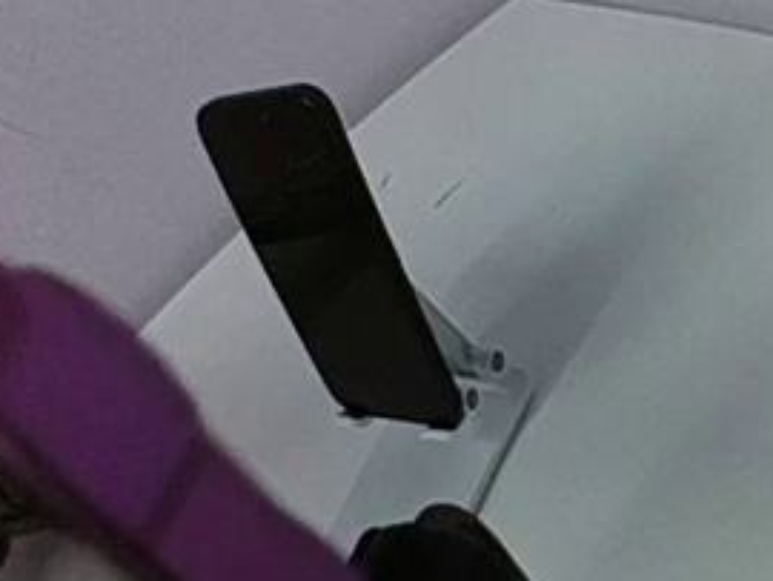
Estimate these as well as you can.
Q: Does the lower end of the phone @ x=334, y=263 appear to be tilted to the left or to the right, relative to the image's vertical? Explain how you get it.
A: Ends: lower x=423, y=444; upper x=253, y=78
Result: To the right
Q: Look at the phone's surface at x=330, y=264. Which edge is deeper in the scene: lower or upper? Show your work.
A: Normal (right, down, forward): x=-0.54, y=0.60, z=-0.59
Result: The lower edge
